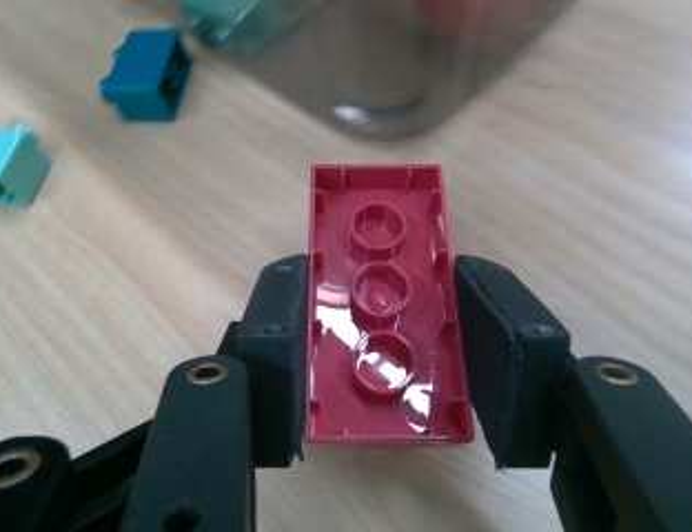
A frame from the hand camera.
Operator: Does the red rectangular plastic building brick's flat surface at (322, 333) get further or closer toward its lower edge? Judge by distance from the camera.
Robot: closer
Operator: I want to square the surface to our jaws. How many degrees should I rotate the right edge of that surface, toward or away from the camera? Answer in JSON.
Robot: {"turn": "none", "degrees": 0}
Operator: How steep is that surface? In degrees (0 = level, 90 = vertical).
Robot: 6 degrees
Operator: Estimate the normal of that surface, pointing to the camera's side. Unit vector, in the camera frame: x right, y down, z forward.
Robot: (0.02, -0.49, -0.87)
